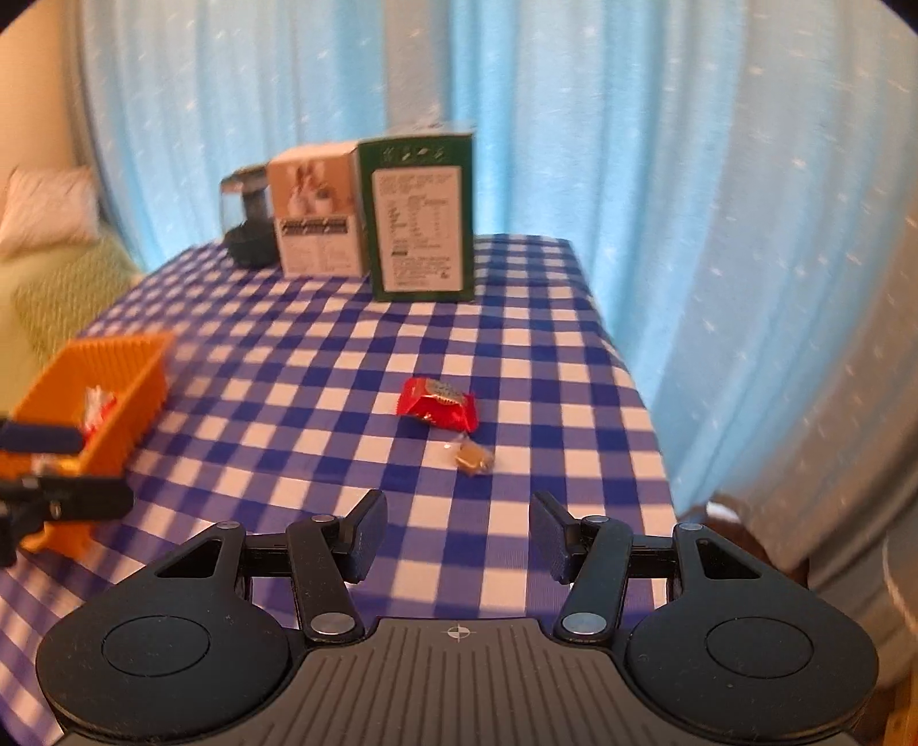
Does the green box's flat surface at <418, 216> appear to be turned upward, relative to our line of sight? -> No
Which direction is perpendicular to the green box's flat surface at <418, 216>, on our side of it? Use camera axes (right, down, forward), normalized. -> x=-0.05, y=0.60, z=-0.80
